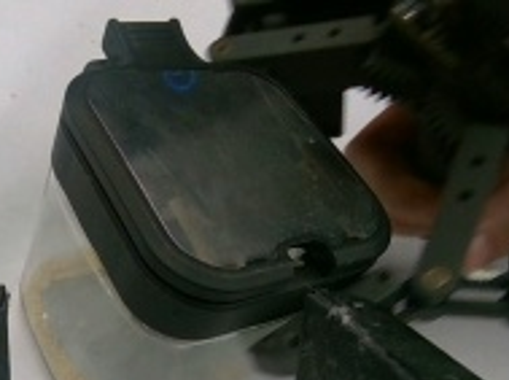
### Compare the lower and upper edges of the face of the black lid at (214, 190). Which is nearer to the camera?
lower

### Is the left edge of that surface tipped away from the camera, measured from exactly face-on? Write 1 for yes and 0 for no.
0

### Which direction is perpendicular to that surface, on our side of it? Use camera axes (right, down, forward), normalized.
[0.43, -0.65, -0.62]

